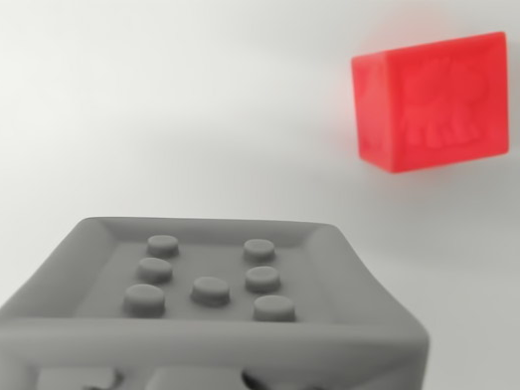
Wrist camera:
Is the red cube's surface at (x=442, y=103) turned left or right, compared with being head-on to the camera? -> right
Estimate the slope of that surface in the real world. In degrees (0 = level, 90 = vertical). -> 2 degrees
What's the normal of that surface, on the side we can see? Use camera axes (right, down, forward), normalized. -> [0.09, 0.16, -0.98]
